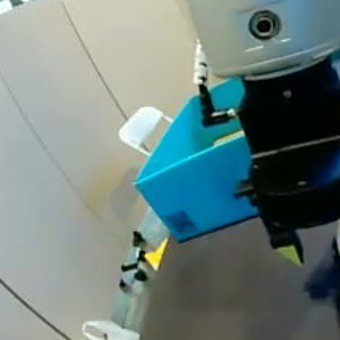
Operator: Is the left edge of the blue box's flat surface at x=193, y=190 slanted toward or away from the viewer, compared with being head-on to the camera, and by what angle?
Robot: Away by 15°
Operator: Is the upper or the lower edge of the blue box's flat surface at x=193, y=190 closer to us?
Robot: Upper
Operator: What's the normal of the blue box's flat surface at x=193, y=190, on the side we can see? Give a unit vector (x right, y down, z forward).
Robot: x=-0.27, y=0.56, z=-0.78
